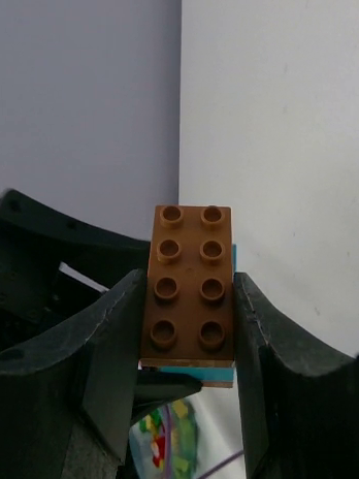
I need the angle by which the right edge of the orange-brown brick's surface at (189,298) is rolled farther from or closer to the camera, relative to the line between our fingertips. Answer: 1 deg closer to the camera
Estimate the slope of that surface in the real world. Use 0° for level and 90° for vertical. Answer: 75 deg
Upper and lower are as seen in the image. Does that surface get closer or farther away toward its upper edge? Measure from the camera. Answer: farther away
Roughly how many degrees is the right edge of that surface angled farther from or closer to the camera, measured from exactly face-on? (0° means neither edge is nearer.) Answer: 4 deg closer to the camera
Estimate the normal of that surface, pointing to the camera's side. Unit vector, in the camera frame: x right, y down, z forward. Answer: (-0.08, -0.54, -0.84)
